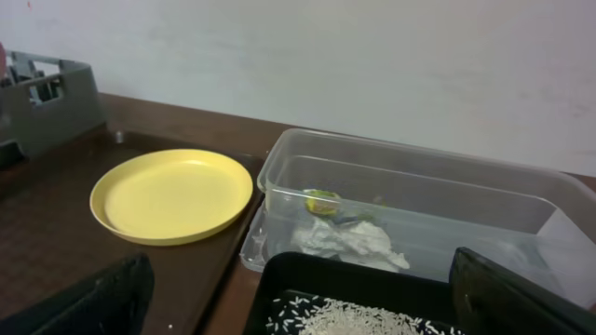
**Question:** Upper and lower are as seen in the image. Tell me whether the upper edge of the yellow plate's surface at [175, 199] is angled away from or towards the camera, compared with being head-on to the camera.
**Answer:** Away from the camera.

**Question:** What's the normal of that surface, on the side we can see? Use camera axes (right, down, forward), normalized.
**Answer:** (0.10, -0.85, -0.52)

